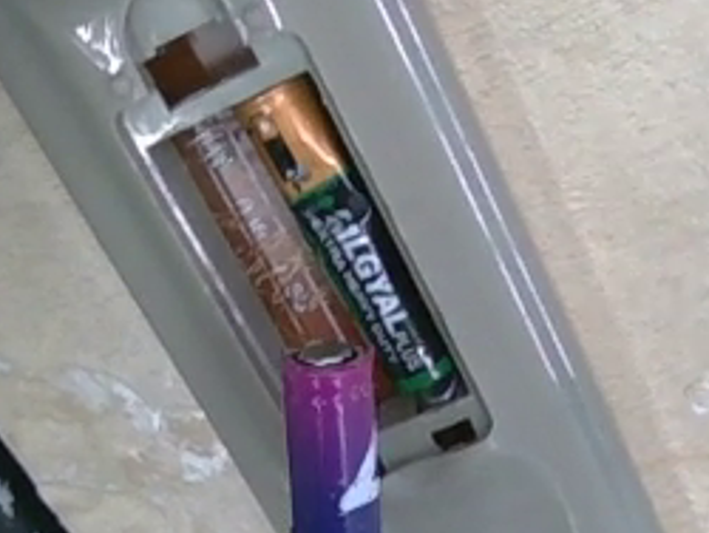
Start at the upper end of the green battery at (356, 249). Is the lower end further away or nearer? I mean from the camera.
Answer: further away
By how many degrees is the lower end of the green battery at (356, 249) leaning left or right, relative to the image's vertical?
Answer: 28 deg right
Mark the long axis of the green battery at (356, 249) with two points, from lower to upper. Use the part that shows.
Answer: (441, 406) and (269, 87)
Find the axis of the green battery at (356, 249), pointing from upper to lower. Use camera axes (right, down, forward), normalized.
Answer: (0.46, 0.84, 0.27)
